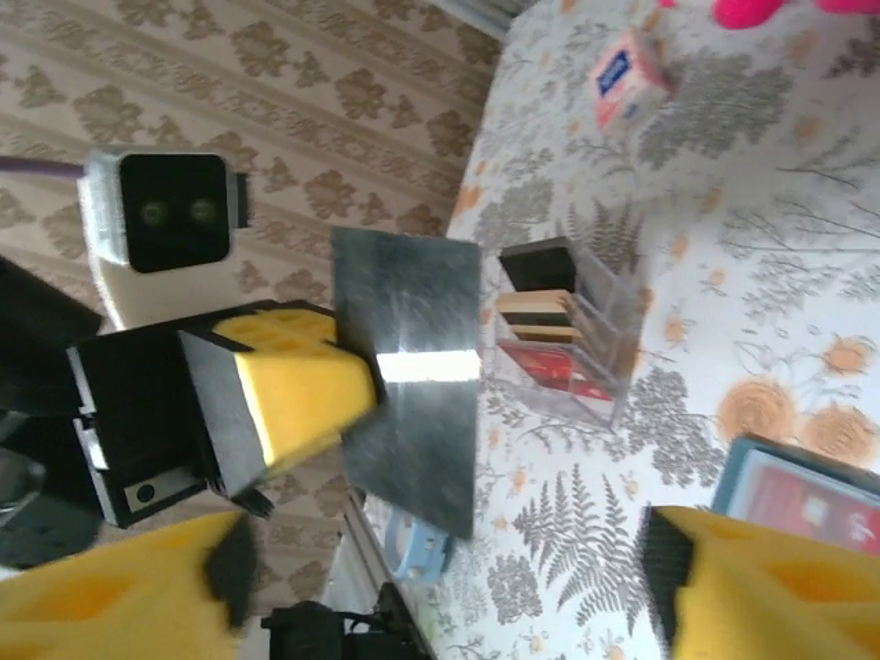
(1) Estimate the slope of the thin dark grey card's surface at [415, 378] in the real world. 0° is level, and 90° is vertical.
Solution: 37 degrees
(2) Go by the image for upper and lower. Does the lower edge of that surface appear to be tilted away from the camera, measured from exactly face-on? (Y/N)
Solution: Y
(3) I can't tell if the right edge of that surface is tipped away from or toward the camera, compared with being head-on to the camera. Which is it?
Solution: toward
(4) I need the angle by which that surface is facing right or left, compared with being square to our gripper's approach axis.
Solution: left by 40 degrees
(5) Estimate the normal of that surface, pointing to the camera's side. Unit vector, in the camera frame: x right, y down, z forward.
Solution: (-0.63, 0.22, -0.74)
